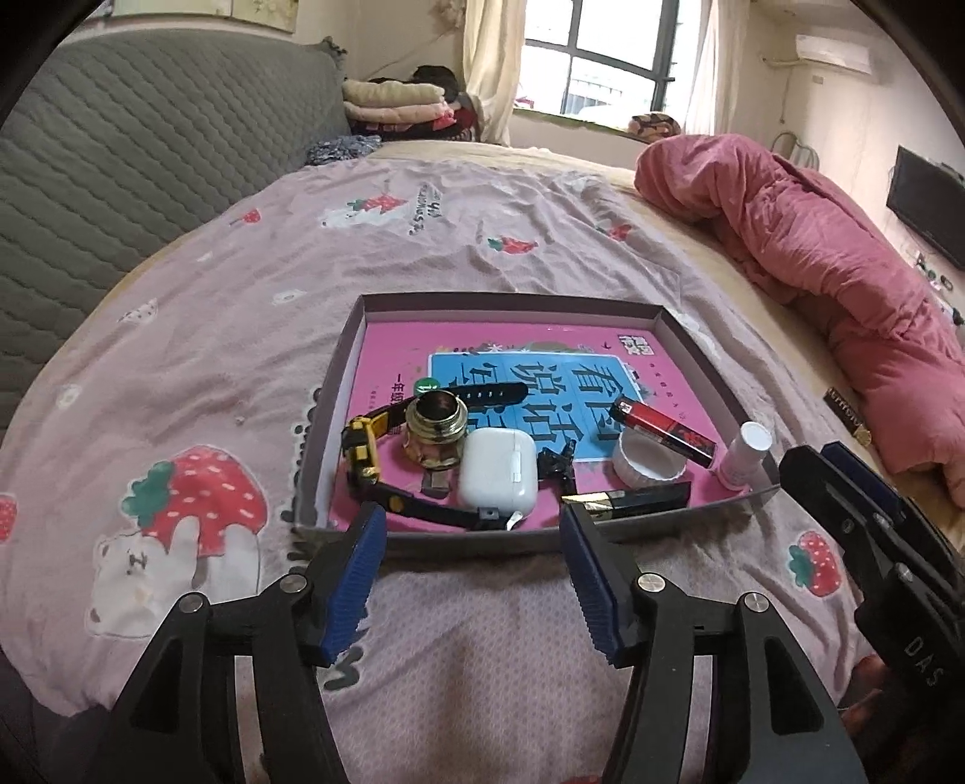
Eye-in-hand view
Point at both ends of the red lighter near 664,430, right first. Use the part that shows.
715,459 and 613,402
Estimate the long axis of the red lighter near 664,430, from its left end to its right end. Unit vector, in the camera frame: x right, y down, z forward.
x=0.81, y=0.44, z=-0.38
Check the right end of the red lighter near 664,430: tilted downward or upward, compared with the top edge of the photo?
Down.
